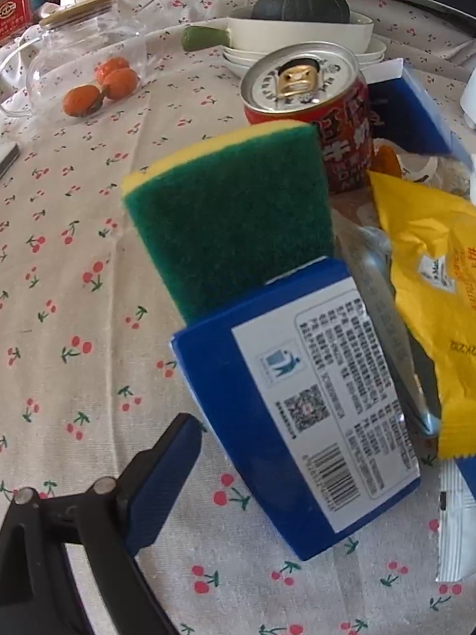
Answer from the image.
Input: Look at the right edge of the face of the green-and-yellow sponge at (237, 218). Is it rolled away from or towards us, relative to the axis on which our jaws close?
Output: Away from us.
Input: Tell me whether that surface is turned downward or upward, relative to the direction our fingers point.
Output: Downward.
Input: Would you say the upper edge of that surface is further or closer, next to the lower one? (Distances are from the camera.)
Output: Closer.
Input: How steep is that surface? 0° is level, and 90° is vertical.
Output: 55 degrees.
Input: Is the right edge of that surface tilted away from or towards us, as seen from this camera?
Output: Away from us.
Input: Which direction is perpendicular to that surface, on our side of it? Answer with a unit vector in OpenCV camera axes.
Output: (0.26, 0.44, -0.86)
